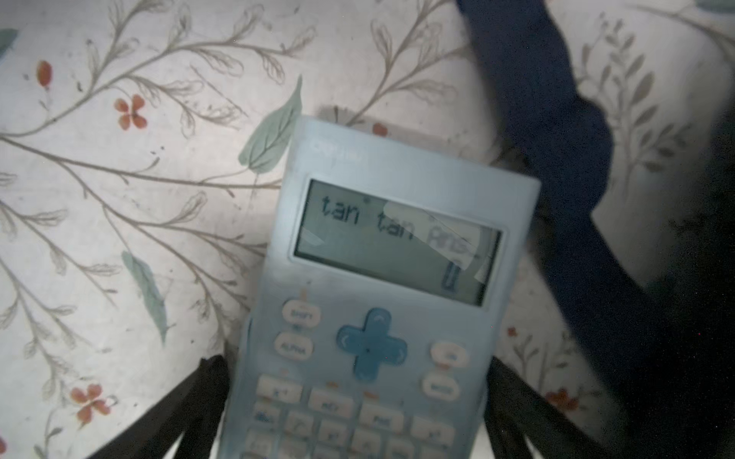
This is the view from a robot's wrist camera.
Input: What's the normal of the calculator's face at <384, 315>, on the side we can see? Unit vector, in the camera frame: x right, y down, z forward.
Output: (0.05, 0.07, -1.00)
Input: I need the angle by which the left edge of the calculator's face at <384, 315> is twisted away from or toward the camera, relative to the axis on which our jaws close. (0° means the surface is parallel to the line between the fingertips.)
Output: 0°.
